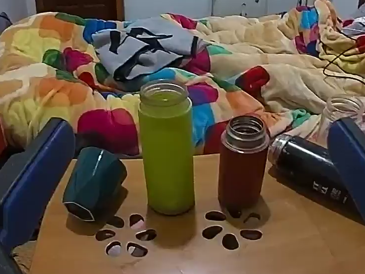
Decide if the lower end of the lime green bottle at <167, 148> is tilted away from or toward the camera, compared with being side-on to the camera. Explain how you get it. Ends: lower <173, 214>; upper <162, 80>
Axis, upper to lower (right, down, forward): [0.03, 0.83, 0.55]
Result: away
